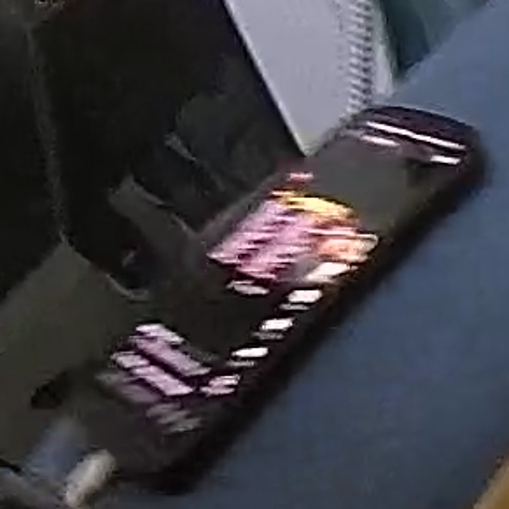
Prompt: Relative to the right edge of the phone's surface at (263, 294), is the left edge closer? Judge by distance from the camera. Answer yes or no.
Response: No.

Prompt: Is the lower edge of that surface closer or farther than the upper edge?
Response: Closer.

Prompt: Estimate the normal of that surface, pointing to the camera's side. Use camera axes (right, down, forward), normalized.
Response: (-0.44, -0.74, -0.51)

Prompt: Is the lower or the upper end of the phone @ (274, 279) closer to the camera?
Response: Lower.

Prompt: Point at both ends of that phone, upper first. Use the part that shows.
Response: (454, 105) and (110, 466)

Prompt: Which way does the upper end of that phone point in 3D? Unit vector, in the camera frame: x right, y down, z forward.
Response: (0.70, -0.64, 0.33)

